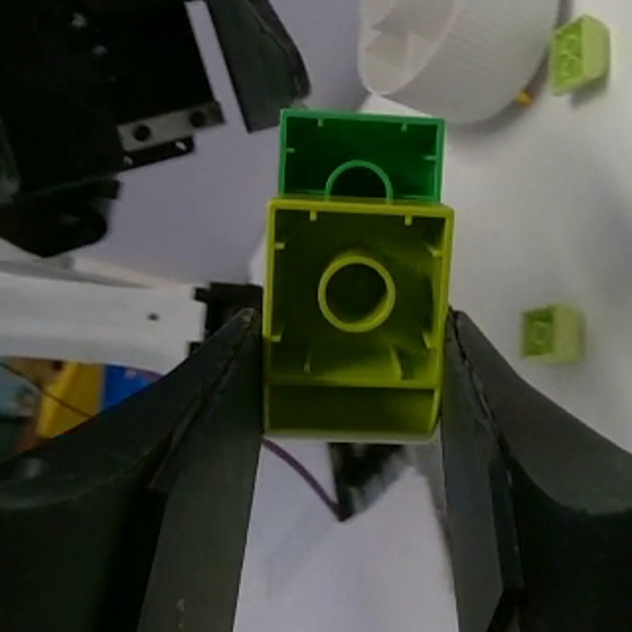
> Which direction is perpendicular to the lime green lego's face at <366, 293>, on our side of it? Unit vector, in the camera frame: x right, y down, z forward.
[0.01, 0.25, -0.97]
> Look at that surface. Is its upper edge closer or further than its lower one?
Closer.
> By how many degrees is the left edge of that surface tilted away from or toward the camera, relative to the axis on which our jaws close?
6° toward the camera.
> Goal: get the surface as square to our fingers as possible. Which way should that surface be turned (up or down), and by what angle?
Turn it 42° down.
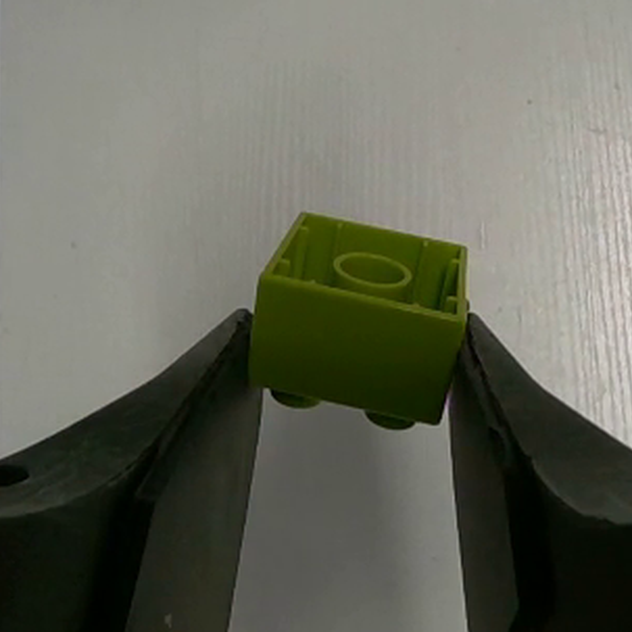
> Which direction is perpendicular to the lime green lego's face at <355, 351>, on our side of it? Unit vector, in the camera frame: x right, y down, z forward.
[-0.20, 0.47, -0.86]
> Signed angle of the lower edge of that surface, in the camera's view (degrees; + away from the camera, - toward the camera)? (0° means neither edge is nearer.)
31
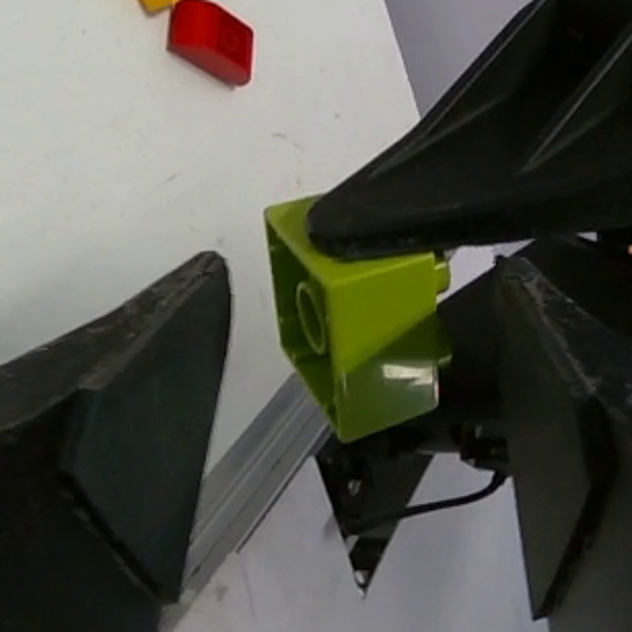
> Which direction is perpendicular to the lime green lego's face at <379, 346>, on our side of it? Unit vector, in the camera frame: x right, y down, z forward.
[0.36, 0.48, -0.80]
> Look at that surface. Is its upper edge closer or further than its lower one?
Closer.
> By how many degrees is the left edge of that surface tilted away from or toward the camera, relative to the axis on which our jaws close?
26° toward the camera.
